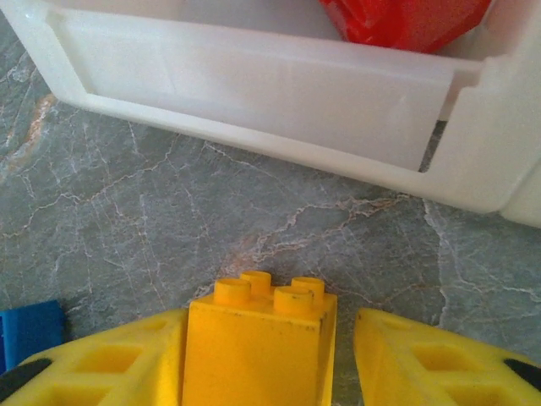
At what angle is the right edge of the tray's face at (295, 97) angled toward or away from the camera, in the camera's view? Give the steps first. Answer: Normal (right, down, forward): [-0.43, 0.57, -0.70]
Result: Toward by 23°.
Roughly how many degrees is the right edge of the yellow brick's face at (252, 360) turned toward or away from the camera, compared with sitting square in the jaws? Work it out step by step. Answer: Normal (right, down, forward): [-0.29, -0.08, -0.95]
Line between the fingertips: [1.00, 0.00, -0.01]
Result: Toward by 16°.
